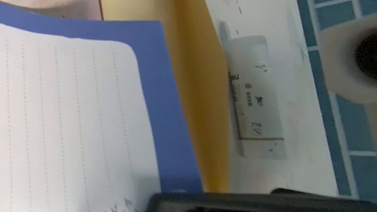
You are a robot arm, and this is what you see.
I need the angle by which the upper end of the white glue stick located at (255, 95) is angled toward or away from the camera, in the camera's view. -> 3 degrees away.
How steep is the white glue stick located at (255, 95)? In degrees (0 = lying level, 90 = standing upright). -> 1 degree.
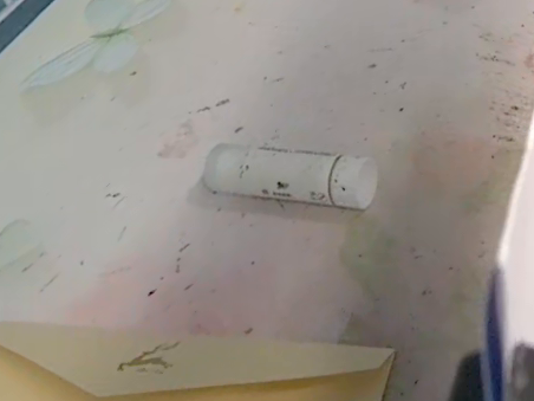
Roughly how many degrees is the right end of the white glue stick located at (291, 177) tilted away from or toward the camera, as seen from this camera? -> 32 degrees toward.
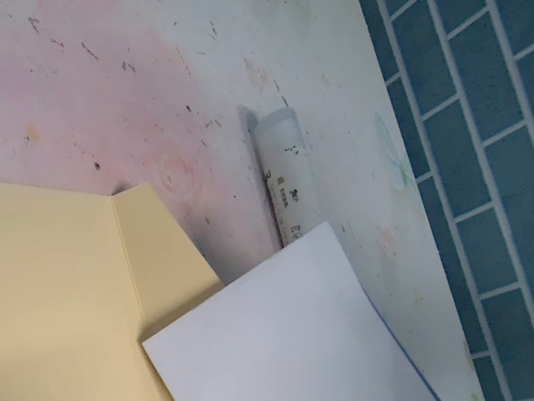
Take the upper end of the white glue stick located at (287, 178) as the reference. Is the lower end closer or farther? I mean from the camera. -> Closer.
